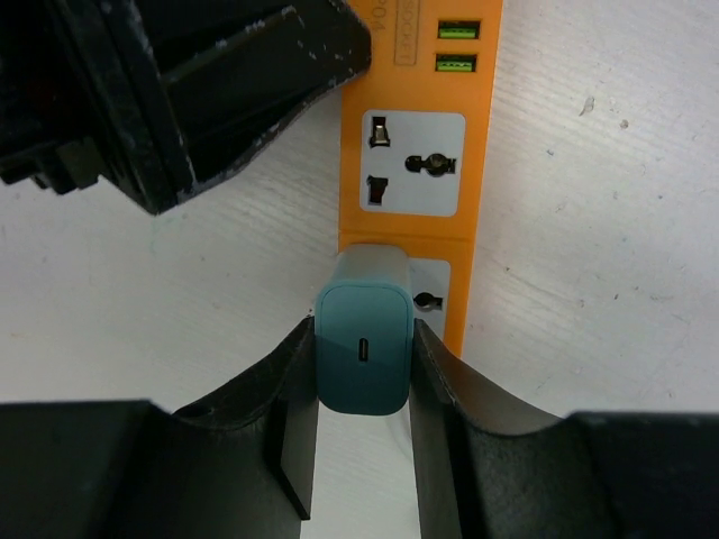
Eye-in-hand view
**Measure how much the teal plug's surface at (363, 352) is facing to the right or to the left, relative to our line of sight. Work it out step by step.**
Normal (right, down, forward): x=-0.09, y=0.25, z=-0.97
Result: Left by 5°

